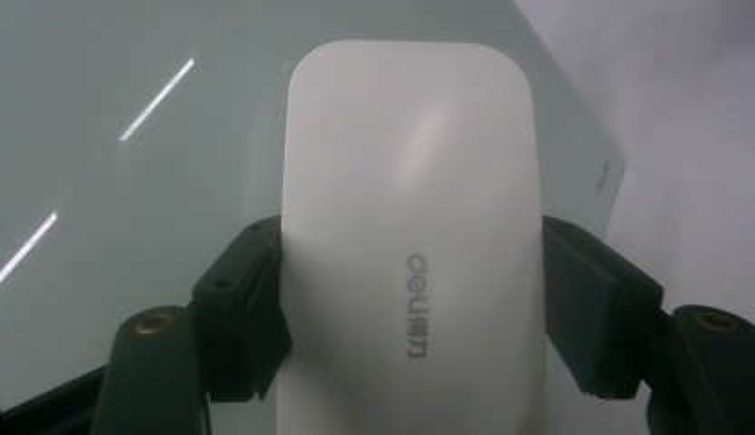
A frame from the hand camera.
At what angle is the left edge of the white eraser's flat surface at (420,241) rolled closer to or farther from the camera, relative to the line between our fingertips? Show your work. Normal (right, down, forward): x=0.02, y=-0.19, z=-0.98
Line between the fingertips: x=1.00, y=0.00, z=0.02
Result: 0°
